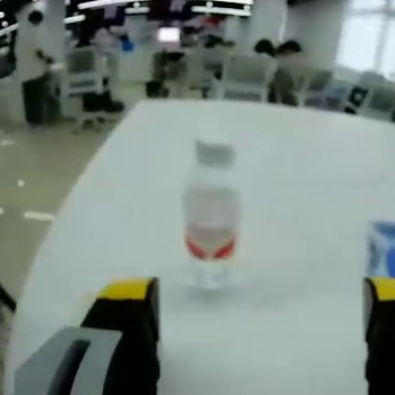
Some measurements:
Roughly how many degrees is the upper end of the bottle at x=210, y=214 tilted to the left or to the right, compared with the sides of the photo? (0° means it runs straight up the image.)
0°
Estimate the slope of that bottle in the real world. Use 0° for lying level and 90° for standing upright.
80°
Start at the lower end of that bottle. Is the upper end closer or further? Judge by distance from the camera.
closer
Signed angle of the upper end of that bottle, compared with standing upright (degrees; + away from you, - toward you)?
10
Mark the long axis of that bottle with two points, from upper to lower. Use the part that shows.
x=211, y=138 and x=212, y=289
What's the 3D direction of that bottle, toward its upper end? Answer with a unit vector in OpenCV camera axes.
(-0.01, -0.90, -0.44)
